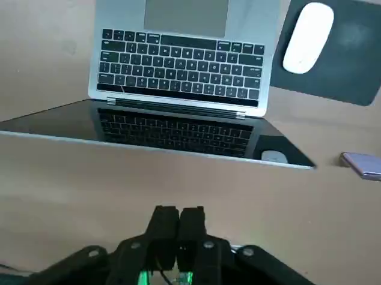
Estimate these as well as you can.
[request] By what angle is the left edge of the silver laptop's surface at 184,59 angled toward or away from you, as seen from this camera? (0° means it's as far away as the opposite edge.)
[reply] 5 deg away.
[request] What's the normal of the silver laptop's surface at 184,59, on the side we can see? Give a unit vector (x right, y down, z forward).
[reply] [-0.06, 0.06, -1.00]
